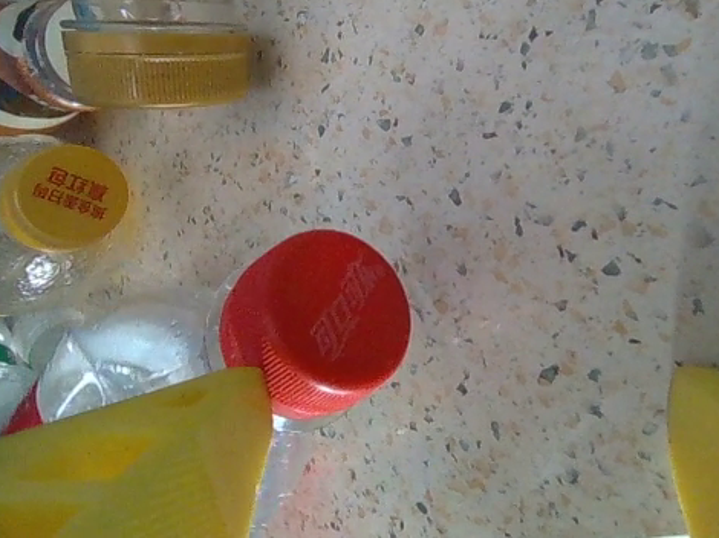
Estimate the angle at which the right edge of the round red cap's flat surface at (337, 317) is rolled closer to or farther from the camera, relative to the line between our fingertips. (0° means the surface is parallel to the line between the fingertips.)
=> farther by 30 degrees
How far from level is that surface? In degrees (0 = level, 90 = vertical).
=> 80 degrees
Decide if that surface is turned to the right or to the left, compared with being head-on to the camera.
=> right
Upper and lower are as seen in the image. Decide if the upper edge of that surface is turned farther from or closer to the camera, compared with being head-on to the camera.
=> farther
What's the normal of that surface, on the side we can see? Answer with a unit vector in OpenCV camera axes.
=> [0.36, -0.36, -0.86]
